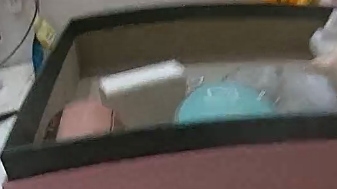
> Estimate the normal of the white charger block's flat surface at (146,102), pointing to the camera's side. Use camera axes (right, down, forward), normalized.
(0.28, 0.02, -0.96)
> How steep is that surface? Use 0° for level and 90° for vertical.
69°
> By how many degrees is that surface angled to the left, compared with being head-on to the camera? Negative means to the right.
-13
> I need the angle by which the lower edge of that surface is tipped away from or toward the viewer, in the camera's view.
2° away
